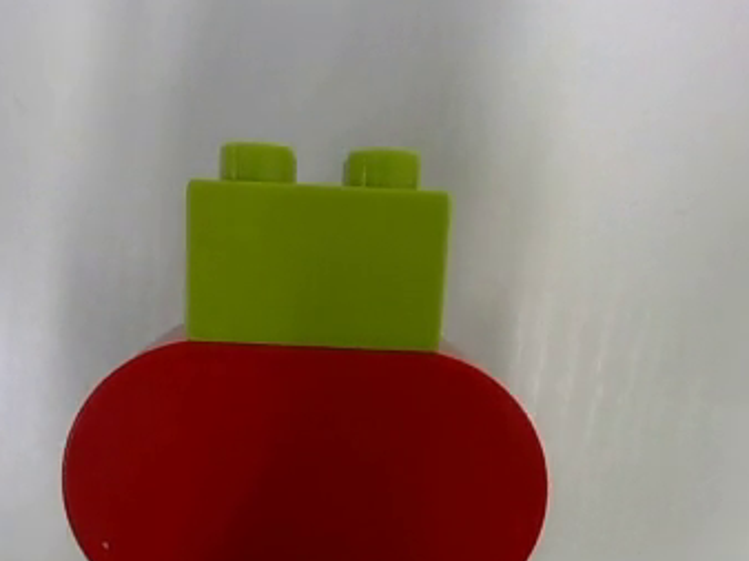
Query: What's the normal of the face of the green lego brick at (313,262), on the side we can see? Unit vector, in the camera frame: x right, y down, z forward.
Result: x=0.05, y=0.03, z=-1.00
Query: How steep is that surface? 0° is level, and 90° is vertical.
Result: 0 degrees
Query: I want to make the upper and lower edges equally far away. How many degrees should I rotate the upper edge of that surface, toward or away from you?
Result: 0 degrees
